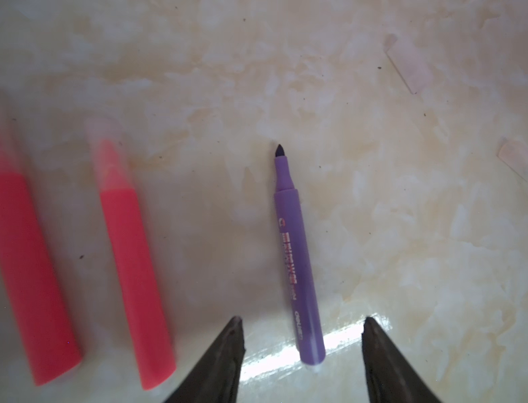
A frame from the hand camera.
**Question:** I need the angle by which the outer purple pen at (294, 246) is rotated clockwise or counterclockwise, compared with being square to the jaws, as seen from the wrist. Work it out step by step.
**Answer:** Ends: upper (277, 145); lower (314, 365)
Axis, lower to upper (right, down, forward): [-0.17, -0.98, 0.09]
Fingers: [0.13, -0.45, 0.88]
Result: 12 deg CCW.

